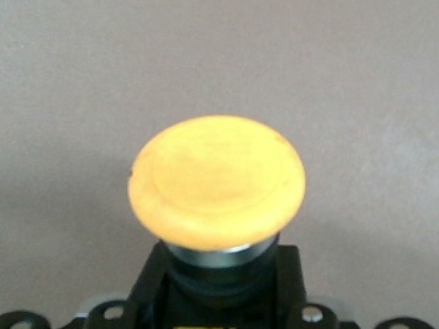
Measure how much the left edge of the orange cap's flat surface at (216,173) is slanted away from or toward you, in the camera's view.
2 degrees away.

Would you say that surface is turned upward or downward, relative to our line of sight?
Up.

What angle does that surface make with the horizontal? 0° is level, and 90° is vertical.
40 degrees.

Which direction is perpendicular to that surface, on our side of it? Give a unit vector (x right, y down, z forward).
[-0.03, -0.66, -0.75]

